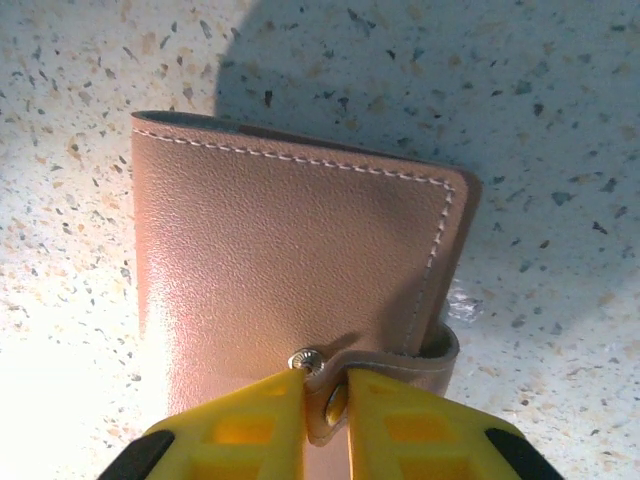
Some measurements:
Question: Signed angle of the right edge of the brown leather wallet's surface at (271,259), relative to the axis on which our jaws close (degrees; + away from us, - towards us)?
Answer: -6

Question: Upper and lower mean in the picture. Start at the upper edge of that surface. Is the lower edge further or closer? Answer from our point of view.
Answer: further

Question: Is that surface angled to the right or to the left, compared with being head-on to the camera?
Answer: to the left

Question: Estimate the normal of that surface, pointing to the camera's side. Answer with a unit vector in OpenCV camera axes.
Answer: (-0.12, 0.39, -0.92)

